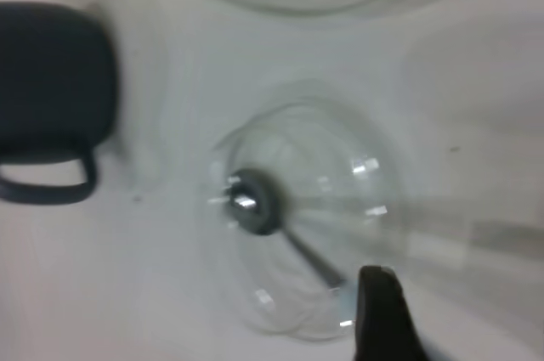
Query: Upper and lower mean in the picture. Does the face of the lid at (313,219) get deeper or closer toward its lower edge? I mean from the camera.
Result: Deeper.
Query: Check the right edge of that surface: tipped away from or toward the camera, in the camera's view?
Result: Toward the camera.
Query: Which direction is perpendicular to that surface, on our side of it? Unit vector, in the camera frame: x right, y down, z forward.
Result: (-0.73, 0.11, -0.68)
